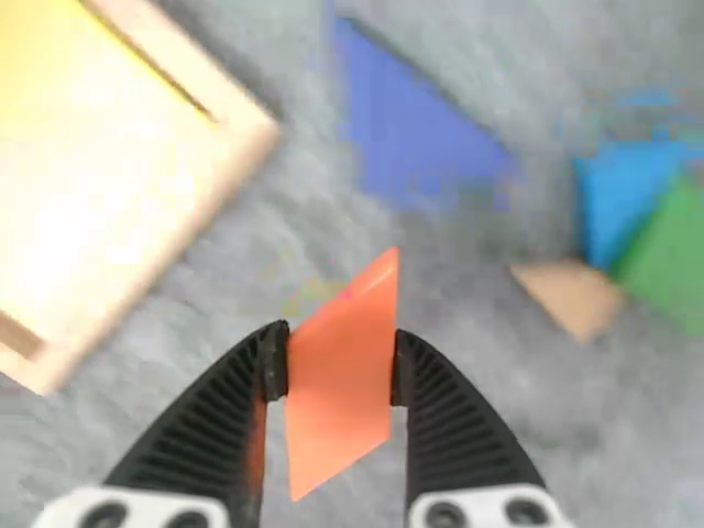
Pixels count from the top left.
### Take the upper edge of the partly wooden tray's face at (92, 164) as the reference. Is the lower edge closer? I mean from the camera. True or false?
False

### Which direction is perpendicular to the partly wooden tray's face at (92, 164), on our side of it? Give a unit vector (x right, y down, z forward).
[0.03, 0.39, -0.92]

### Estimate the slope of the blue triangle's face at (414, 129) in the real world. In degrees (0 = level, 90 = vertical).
1 deg

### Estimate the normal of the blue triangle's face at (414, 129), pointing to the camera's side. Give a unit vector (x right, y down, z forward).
[0.02, 0.37, -0.93]

